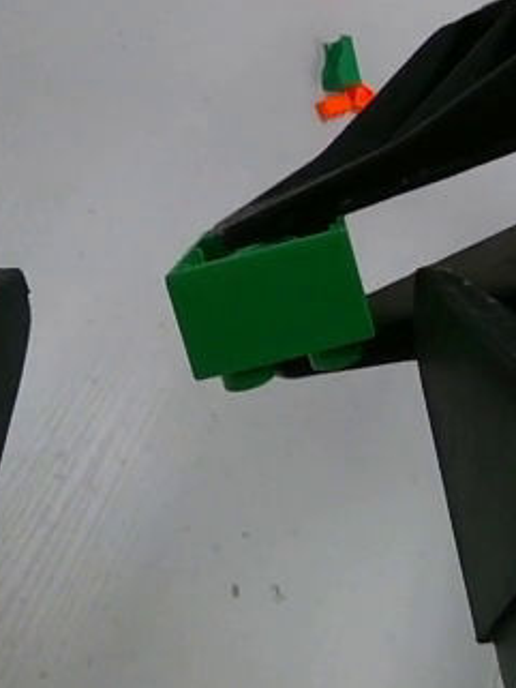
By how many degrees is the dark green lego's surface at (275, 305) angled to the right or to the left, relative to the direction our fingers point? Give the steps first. Normal (right, down, forward): x=-0.04, y=0.29, z=-0.95
Fingers: x=-0.01, y=-0.88, z=0.48
Result: 4 degrees left
